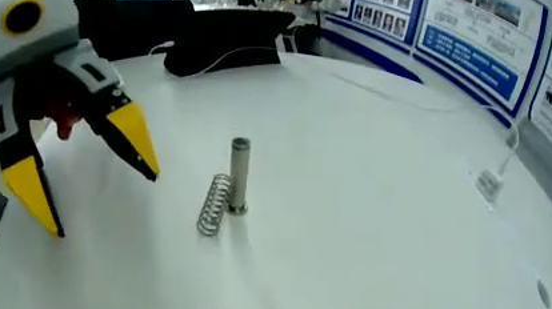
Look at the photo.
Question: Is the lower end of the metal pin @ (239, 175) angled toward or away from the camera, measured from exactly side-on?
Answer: away from the camera

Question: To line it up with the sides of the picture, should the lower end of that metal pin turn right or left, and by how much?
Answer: turn it right by 3°

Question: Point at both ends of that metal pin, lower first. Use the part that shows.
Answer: (237, 214) and (241, 137)

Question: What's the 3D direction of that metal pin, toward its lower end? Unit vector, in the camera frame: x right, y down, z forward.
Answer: [-0.14, 0.82, 0.56]

